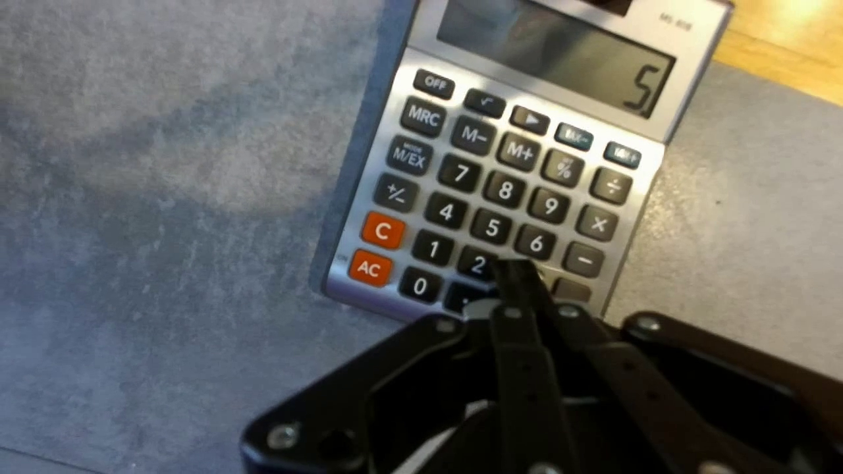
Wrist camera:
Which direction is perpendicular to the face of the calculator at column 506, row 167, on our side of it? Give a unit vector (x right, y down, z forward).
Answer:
(0.06, 0.06, -1.00)
